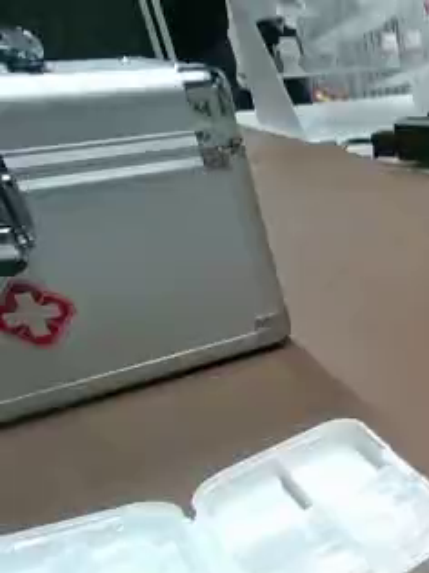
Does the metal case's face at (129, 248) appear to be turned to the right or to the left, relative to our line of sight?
right

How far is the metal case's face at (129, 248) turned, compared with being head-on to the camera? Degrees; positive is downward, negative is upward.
11

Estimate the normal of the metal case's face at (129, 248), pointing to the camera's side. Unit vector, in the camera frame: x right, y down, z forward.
x=0.27, y=0.23, z=-0.94

